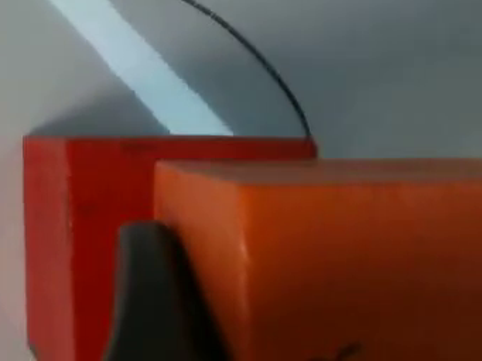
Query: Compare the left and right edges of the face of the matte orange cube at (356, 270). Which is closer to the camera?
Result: Left
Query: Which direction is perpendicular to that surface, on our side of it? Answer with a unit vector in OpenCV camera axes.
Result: (0.11, -0.06, -0.99)
